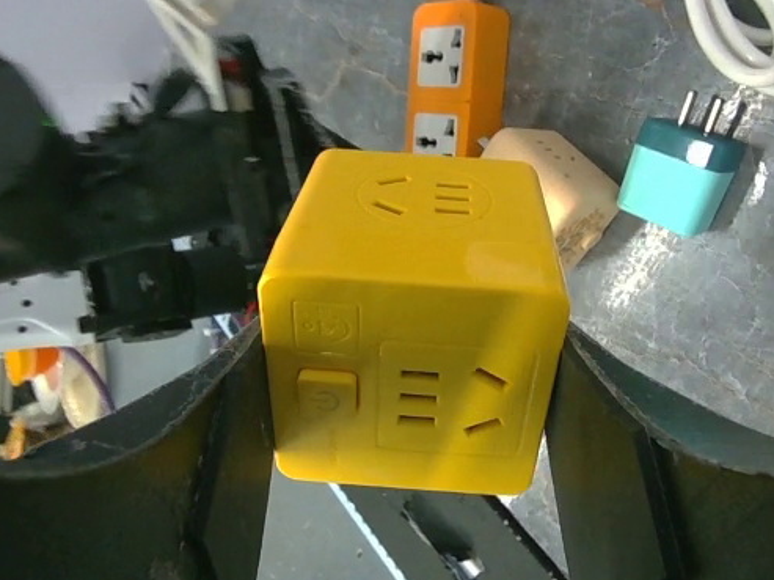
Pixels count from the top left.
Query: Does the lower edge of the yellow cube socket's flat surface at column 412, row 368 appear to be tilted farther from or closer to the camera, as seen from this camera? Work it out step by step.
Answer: Normal (right, down, forward): [-0.07, 0.49, -0.87]
Result: farther
